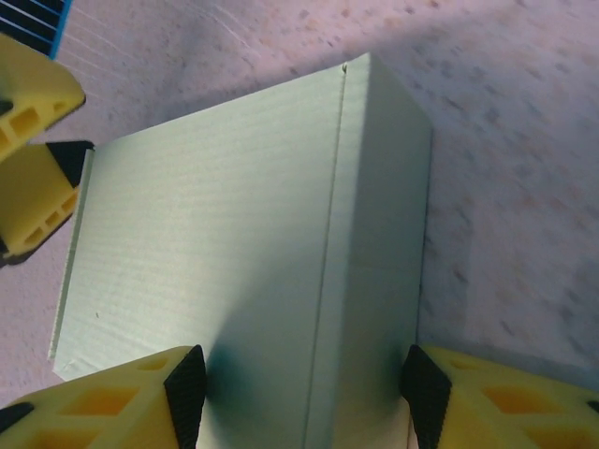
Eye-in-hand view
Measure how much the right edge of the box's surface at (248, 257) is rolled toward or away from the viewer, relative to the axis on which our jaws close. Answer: toward by 37°
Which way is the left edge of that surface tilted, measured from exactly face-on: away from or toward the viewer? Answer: away
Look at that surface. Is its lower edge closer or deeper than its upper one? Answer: closer
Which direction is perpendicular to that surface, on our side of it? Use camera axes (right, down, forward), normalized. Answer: (-0.62, -0.20, -0.76)
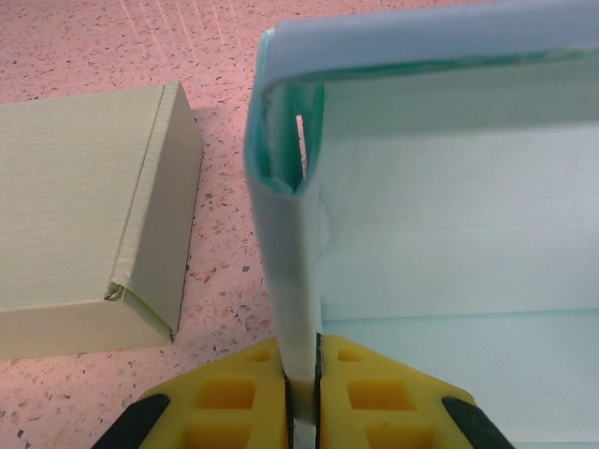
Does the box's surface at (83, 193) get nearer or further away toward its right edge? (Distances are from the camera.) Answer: nearer
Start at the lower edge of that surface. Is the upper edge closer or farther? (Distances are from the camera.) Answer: farther
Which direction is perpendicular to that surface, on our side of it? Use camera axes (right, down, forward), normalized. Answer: (-0.10, -0.56, -0.82)
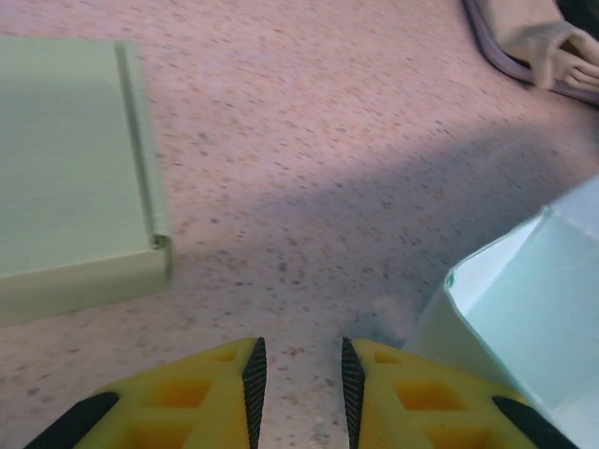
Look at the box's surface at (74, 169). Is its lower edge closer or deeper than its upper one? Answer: closer
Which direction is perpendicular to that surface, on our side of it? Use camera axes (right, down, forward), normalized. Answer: (0.29, -0.47, -0.84)
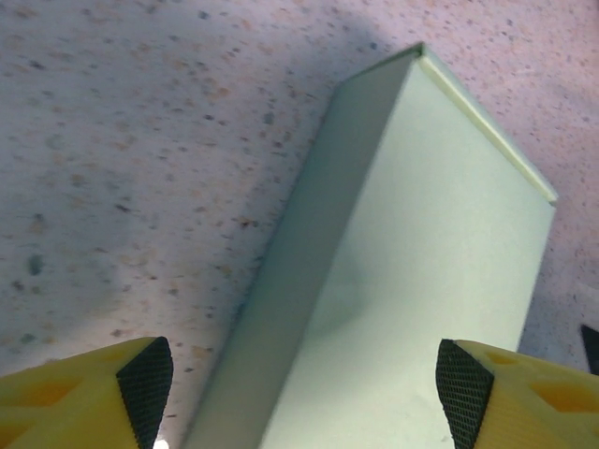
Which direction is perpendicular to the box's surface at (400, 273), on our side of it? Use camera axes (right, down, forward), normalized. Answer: (0.50, 0.03, -0.87)
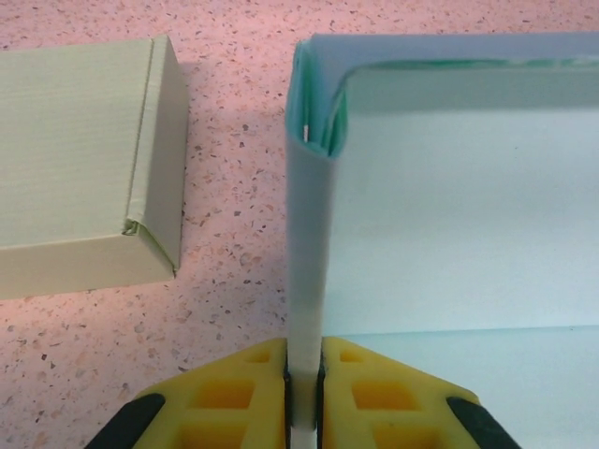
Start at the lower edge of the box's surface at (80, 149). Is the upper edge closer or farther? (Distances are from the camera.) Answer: farther
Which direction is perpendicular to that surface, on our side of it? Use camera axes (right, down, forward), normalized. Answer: (-0.03, -0.47, -0.88)
